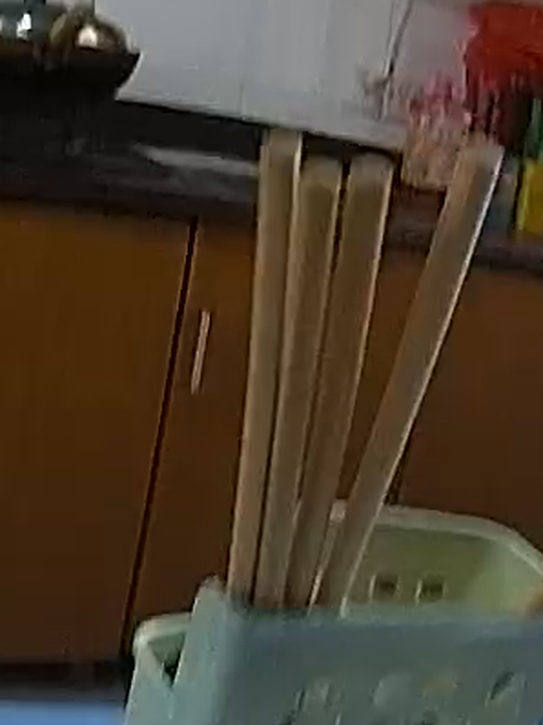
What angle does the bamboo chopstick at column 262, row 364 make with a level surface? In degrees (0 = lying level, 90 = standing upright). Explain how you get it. Ends: upper column 278, row 129; lower column 237, row 600
Axis, lower to upper (right, down, forward): [0.09, -0.78, -0.62]
Up: [0.21, -0.95, -0.21]
Result: 63 deg
